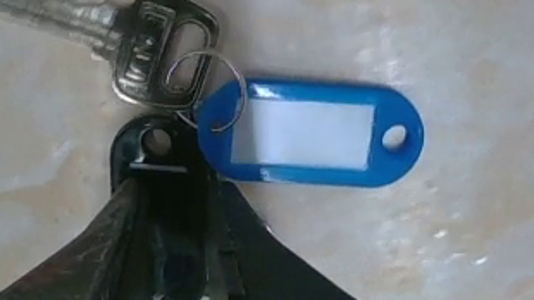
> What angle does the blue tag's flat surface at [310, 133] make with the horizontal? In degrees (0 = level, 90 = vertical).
2°
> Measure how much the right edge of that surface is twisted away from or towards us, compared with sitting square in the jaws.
3° towards
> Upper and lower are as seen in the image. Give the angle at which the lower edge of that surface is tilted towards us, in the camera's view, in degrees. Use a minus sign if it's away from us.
-16
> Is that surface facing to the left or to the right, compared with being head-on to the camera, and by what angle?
7° right
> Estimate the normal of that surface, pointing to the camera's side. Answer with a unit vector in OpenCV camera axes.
(0.05, 0.30, -0.95)
